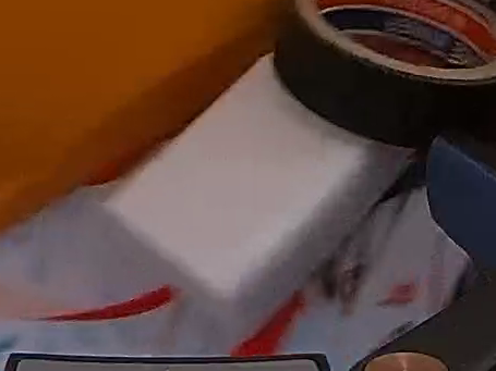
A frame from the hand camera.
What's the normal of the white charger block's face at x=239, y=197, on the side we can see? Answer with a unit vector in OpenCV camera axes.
(-0.16, -0.48, -0.87)
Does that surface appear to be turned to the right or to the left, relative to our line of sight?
Left.
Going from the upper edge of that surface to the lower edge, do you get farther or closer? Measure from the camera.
Closer.
